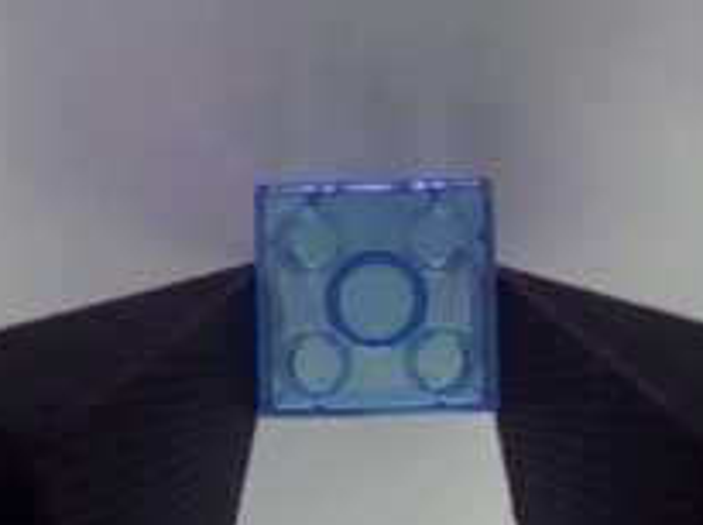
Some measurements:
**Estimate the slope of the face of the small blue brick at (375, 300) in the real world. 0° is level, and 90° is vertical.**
5°

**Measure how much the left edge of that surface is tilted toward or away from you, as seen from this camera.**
0°

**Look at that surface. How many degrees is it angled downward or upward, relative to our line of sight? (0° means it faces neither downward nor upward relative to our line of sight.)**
down by 8°

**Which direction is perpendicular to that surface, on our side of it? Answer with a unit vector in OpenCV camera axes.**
[-0.04, 0.09, -1.00]

